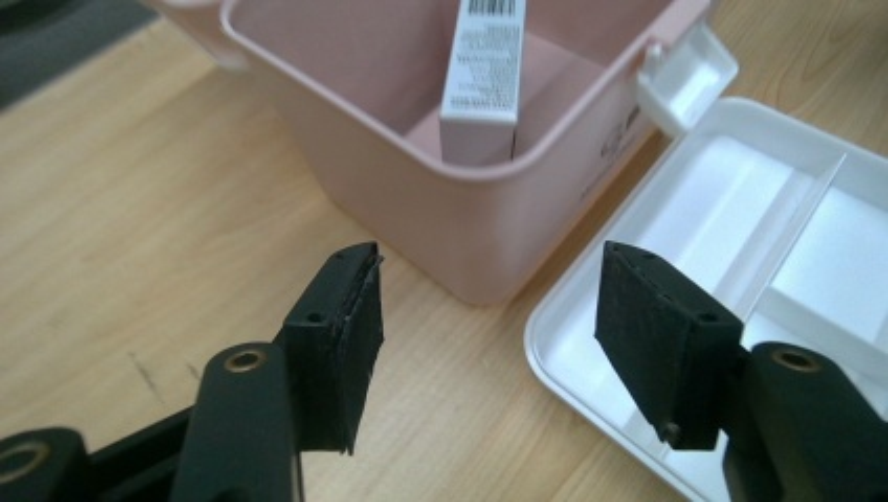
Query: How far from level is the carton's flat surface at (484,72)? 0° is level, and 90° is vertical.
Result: 1 degree
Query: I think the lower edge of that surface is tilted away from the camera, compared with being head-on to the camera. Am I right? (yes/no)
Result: no
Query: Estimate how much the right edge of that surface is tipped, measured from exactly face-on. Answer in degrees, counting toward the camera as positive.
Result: 0
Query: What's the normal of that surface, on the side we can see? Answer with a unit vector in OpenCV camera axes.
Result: x=-0.06, y=-0.45, z=-0.89
